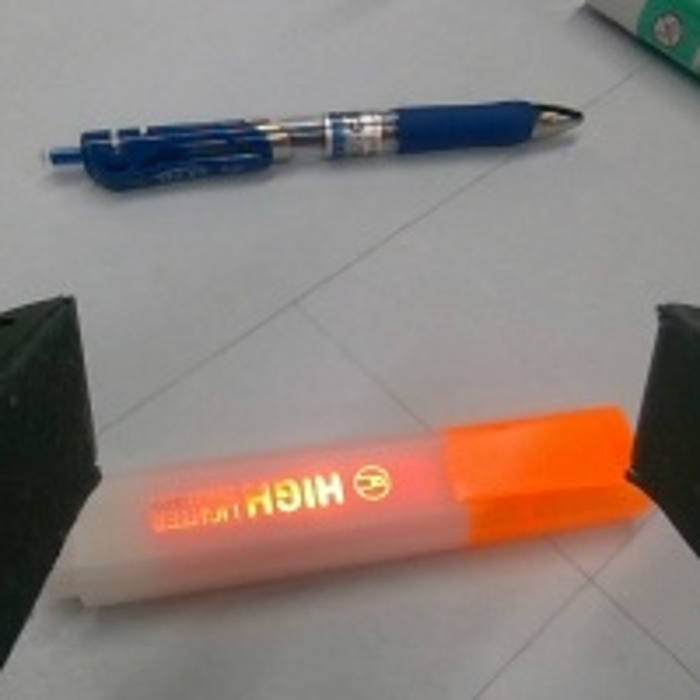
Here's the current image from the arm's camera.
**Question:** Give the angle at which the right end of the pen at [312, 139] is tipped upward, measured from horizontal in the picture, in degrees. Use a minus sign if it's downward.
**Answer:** 5

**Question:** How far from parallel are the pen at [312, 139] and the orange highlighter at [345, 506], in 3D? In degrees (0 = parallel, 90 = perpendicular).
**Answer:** 1 degree

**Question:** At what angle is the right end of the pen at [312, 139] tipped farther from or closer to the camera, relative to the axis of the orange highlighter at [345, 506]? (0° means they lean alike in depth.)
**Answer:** 0 degrees

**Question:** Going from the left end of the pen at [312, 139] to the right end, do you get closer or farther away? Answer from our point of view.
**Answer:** farther away

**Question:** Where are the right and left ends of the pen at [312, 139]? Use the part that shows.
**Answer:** [582, 115] and [47, 164]

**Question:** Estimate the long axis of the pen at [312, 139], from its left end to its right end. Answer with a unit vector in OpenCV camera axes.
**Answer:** x=0.98, y=-0.12, z=0.15

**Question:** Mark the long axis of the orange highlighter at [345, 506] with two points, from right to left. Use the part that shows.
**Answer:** [637, 459] and [57, 551]

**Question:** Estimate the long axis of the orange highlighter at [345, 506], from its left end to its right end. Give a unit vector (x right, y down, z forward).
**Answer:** x=0.98, y=-0.14, z=0.14

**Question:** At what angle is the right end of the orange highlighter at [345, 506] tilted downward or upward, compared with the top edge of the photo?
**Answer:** up by 9 degrees

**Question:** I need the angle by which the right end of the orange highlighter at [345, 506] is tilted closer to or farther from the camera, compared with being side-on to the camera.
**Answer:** farther by 7 degrees

